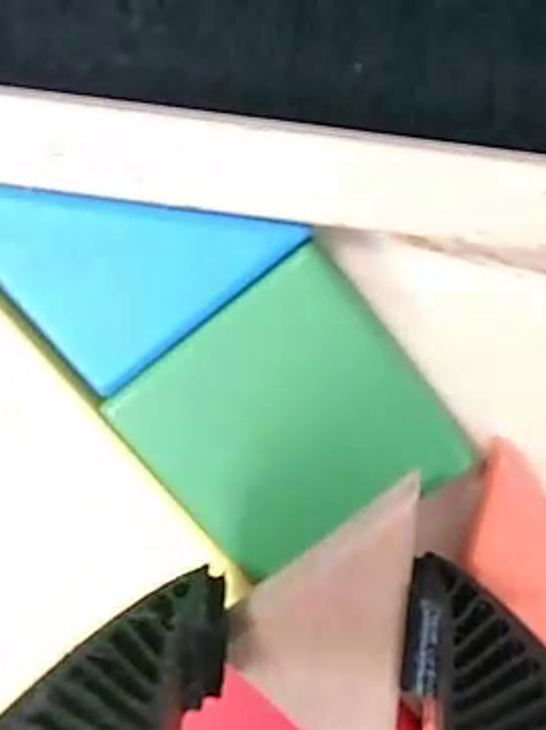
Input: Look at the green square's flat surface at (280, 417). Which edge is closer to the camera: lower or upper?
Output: the upper edge
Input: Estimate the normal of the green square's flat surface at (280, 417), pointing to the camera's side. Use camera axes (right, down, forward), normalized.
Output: [-0.09, 0.27, -0.96]
